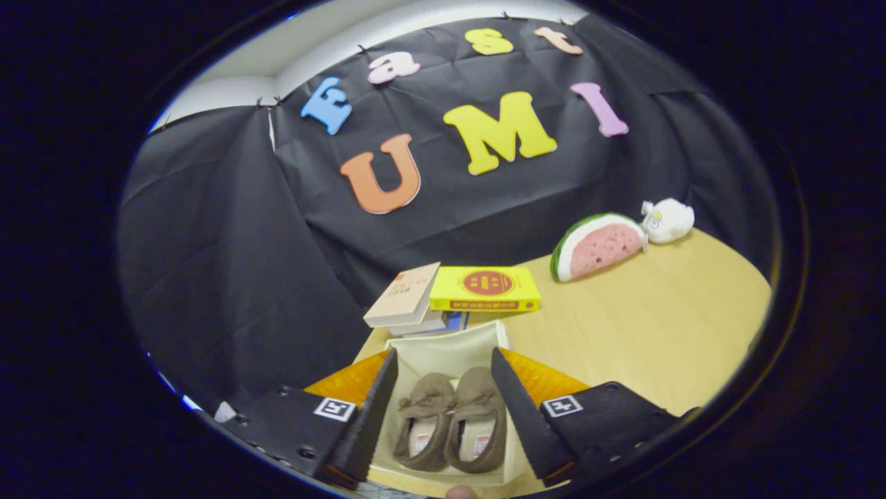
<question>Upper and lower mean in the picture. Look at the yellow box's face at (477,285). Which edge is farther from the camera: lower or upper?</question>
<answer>the upper edge</answer>
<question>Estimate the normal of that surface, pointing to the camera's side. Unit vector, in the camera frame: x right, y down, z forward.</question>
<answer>x=-0.05, y=-0.90, z=-0.43</answer>
